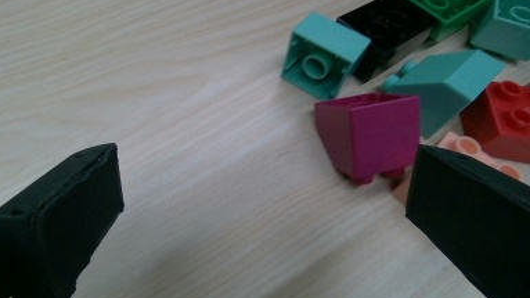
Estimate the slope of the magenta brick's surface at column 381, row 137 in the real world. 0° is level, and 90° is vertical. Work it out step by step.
Normal (right, down, forward): x=0.27, y=0.23, z=-0.94
Up: x=0.13, y=-0.48, z=-0.87
Result: 42°
